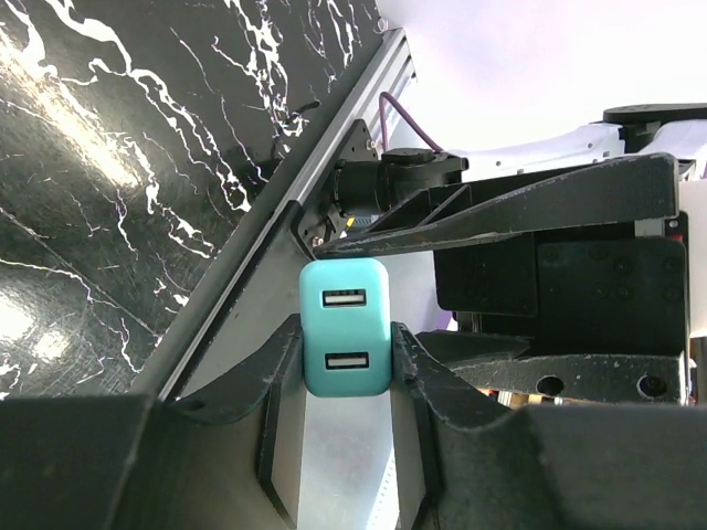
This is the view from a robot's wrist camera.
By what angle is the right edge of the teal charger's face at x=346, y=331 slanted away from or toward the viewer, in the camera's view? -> Toward by 3 degrees.
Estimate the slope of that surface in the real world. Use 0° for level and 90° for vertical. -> 62 degrees.
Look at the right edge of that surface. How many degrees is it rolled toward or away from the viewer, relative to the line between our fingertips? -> Toward by 2 degrees.
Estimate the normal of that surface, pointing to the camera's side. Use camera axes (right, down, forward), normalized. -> (-0.03, -0.03, -1.00)
